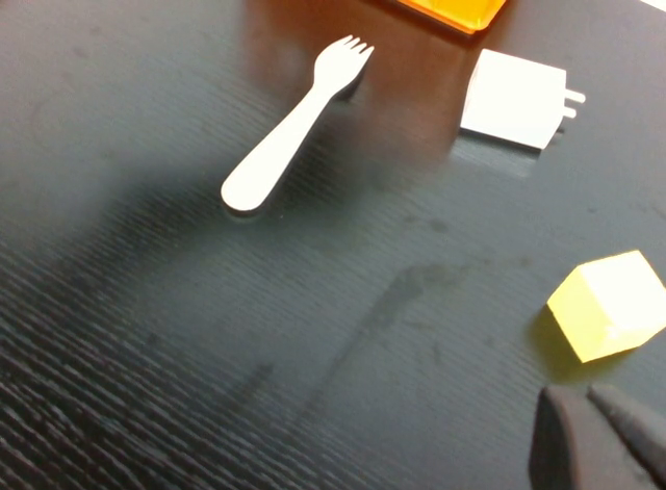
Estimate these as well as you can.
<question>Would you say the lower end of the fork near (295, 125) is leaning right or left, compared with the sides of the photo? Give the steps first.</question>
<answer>Ends: lower (233, 210); upper (360, 36)
Result: Left</answer>
